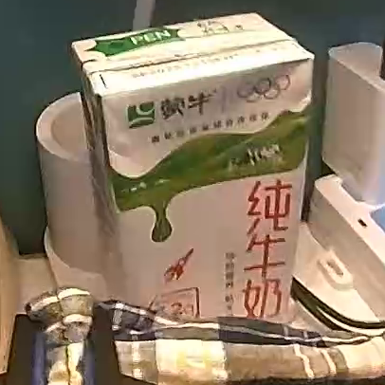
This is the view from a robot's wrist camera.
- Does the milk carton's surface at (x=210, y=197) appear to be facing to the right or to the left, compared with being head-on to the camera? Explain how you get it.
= Normal (right, down, forward): [0.32, 0.55, -0.78]
Result: Right.
